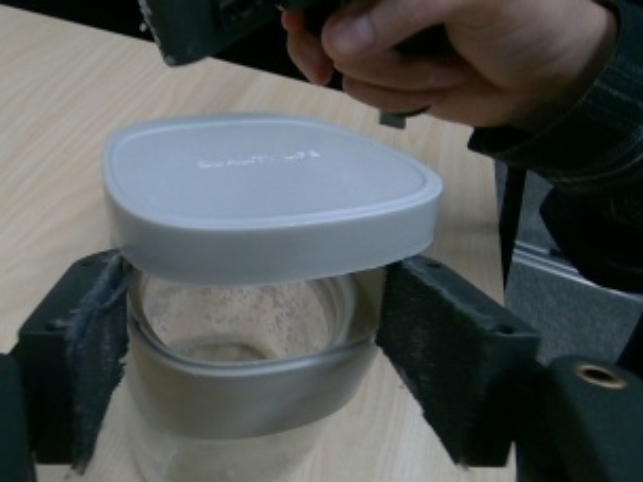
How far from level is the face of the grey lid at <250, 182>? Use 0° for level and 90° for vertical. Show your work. Normal (right, down, forward): [0.13, -0.84, -0.52]
Up: [0.25, -0.70, -0.67]
Result: 13°
